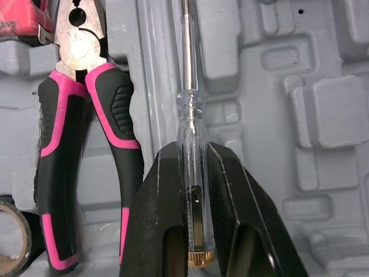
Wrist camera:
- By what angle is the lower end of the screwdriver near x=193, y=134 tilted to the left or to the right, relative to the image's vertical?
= 4 deg to the right
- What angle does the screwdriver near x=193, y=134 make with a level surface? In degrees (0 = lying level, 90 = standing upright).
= 12 deg
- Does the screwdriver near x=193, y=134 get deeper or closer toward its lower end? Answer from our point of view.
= Closer
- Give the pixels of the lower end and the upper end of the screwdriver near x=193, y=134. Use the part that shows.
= x=201, y=267 and x=185, y=0
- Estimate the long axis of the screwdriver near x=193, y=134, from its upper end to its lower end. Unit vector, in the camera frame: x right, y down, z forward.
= x=0.05, y=0.97, z=-0.22
